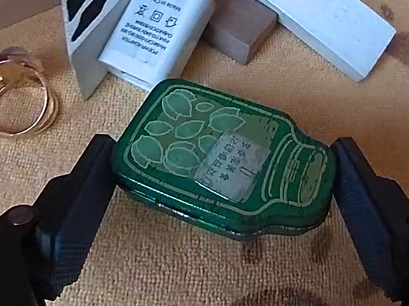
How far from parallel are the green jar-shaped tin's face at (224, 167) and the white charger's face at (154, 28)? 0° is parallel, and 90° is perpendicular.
24°.
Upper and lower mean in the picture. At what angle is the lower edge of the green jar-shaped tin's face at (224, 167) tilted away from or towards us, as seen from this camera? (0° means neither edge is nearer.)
Towards by 25°.
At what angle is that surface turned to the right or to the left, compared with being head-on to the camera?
Right by 4°.
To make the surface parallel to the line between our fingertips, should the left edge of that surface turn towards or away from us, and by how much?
Turn it away from us by 3°.
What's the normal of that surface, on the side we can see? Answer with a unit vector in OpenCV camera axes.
(0.02, -0.46, -0.89)
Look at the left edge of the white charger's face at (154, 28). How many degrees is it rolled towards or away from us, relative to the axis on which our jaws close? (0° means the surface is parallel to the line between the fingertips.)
Away by 4°.
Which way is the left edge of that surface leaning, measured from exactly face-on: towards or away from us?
Away.
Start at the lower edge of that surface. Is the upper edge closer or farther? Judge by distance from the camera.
Farther.
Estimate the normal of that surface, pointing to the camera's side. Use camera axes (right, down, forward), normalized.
(-0.09, -0.08, -0.99)
